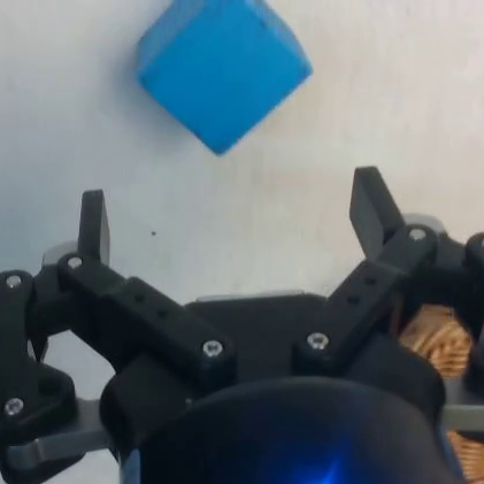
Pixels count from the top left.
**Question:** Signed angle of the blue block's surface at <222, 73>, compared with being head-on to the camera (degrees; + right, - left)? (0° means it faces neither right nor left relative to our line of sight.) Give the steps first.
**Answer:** Normal (right, down, forward): x=0.07, y=0.52, z=-0.85
Result: 3

